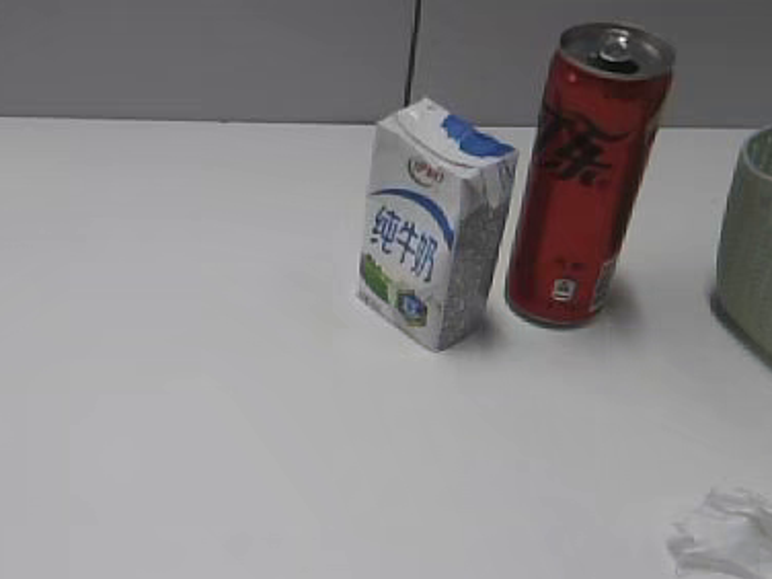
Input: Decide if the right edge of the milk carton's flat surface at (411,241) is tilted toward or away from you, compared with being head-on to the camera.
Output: toward
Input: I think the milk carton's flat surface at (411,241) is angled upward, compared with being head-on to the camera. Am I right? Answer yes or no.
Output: no
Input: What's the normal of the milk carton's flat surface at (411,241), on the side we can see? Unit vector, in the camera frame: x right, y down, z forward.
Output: (-0.73, 0.36, -0.59)
